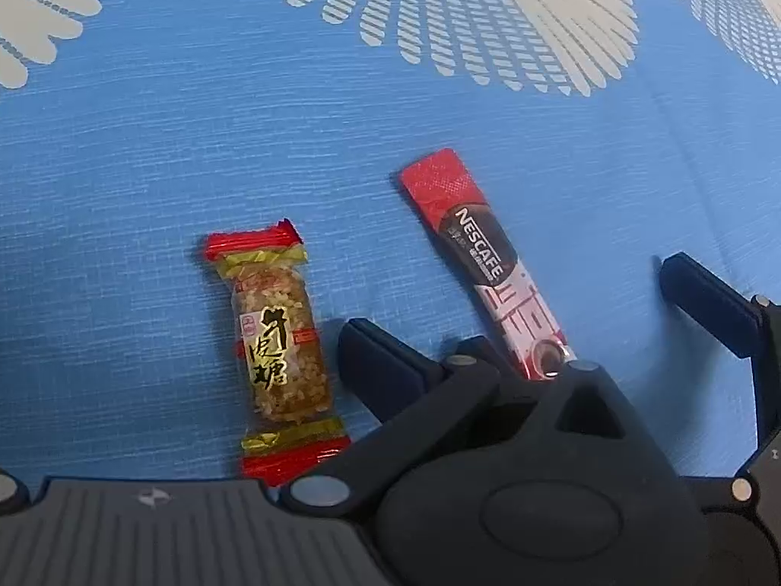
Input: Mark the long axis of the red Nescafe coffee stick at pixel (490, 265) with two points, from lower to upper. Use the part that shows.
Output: (553, 376) and (419, 157)
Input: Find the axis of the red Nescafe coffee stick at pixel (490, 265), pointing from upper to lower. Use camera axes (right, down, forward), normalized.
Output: x=0.52, y=0.85, z=-0.11
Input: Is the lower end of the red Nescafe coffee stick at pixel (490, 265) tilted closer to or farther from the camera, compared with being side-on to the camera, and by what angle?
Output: closer by 3 degrees
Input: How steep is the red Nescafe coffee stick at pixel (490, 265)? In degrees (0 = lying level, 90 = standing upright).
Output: 2 degrees
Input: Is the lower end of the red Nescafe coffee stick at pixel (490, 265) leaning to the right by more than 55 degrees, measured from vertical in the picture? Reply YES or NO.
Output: NO
